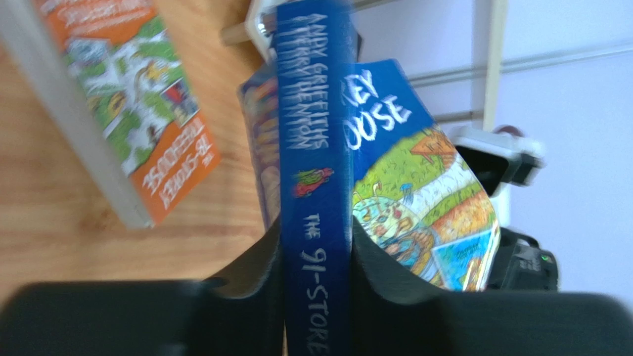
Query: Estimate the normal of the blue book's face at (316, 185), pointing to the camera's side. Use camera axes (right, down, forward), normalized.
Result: (-0.14, 0.00, -0.99)
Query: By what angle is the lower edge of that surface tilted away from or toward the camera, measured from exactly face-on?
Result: 1 degree away from the camera
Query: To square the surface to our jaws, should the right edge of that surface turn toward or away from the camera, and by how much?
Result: Turn it 7 degrees away from the camera
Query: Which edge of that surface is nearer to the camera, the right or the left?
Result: The right edge
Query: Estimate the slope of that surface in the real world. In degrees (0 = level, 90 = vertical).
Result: 74 degrees
